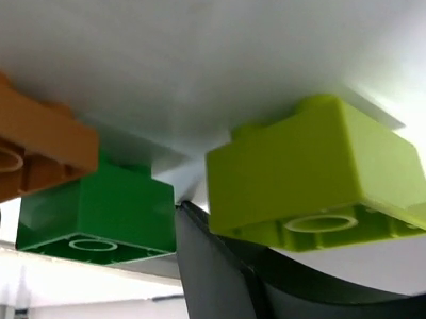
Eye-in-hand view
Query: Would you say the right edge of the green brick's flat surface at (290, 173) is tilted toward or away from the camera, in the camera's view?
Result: toward
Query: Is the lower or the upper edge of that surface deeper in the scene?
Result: upper
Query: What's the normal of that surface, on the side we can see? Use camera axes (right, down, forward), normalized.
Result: x=-0.56, y=-0.26, z=-0.78
